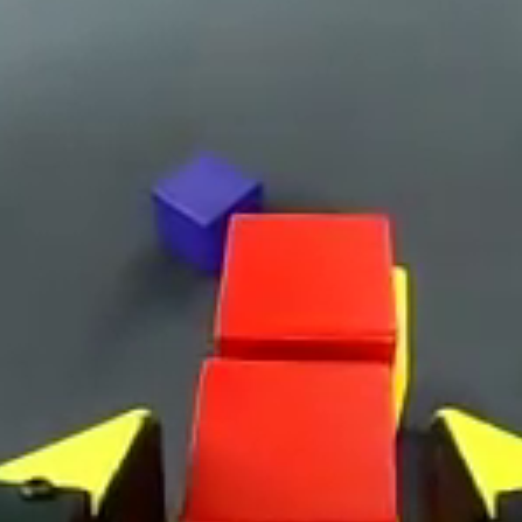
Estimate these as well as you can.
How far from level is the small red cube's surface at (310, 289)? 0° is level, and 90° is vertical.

1 deg

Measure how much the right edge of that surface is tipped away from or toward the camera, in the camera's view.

toward the camera by 2 deg

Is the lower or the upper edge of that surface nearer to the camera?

the lower edge

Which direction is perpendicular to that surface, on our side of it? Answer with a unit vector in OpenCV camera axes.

[-0.07, -0.67, -0.74]

